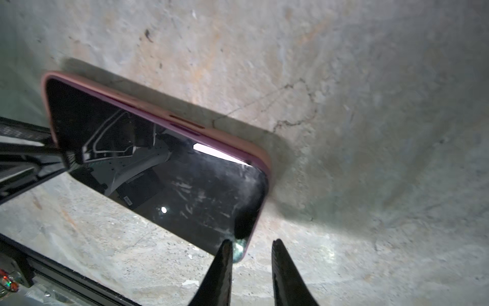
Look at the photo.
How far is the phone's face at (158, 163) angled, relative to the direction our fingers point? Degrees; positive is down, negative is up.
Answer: -5
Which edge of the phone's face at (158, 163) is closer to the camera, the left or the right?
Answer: The right edge
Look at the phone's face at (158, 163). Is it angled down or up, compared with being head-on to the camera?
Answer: Down
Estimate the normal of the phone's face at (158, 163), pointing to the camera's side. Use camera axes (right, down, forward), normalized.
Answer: [-0.30, 0.36, -0.88]
